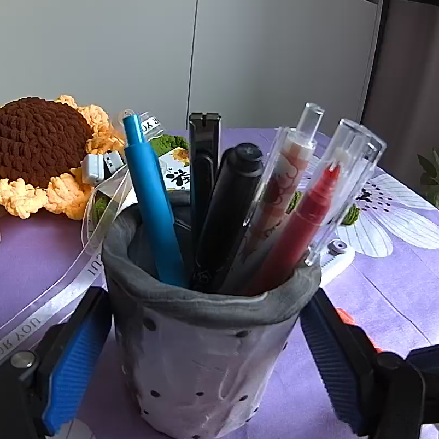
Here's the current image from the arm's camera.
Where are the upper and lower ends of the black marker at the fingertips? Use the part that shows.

(x=249, y=142) and (x=204, y=292)

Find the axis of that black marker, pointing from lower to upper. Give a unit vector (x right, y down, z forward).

x=0.22, y=-0.77, z=-0.60

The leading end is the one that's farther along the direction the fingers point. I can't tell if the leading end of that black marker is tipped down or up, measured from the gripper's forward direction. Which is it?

Down

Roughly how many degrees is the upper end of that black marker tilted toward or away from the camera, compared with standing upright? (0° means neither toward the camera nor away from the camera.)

Toward the camera by 4 deg

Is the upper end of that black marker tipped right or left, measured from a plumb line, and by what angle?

Right by 7 deg

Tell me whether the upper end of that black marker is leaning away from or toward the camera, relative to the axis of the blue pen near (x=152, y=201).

Toward the camera

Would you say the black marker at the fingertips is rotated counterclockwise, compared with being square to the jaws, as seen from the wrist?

No

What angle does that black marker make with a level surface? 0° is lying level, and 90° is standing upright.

83 deg

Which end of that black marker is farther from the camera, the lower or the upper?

The lower end

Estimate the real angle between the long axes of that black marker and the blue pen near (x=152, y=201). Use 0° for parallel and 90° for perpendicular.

43 deg

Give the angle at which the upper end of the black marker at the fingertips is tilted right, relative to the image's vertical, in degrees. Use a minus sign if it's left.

17

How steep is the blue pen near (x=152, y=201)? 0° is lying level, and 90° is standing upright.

54 deg

